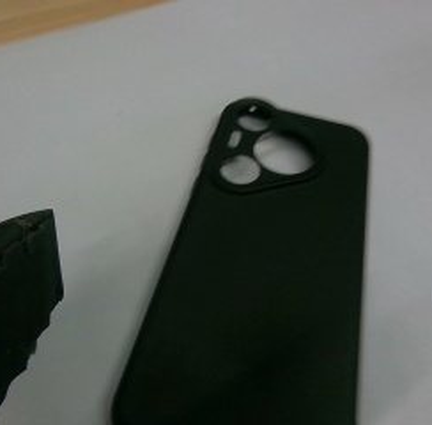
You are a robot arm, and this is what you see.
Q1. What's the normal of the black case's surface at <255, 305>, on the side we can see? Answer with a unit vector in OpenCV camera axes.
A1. [0.08, -0.55, -0.83]

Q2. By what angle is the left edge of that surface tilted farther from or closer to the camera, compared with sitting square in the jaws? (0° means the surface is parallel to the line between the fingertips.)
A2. 4° closer to the camera.

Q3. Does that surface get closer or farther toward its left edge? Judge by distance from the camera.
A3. Closer.

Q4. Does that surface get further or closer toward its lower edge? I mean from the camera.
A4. Closer.

